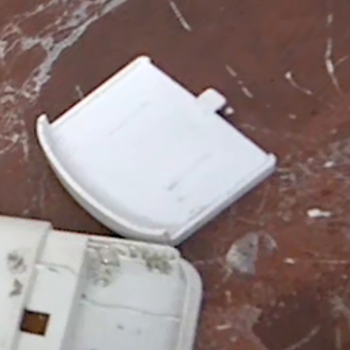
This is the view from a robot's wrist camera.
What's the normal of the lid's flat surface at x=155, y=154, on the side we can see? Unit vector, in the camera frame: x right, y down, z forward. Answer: [-0.03, -0.56, -0.83]
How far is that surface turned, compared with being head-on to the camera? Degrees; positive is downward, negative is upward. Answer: -35
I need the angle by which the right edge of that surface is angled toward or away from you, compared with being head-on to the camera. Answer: 3° toward.
